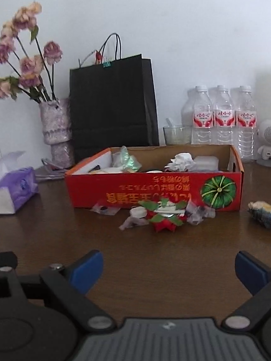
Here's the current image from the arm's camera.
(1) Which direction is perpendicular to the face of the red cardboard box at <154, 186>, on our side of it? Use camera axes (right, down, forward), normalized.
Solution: [-0.30, 0.38, -0.88]
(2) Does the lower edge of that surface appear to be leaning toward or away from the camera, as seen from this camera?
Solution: Away
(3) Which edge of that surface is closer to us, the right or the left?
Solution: The right edge
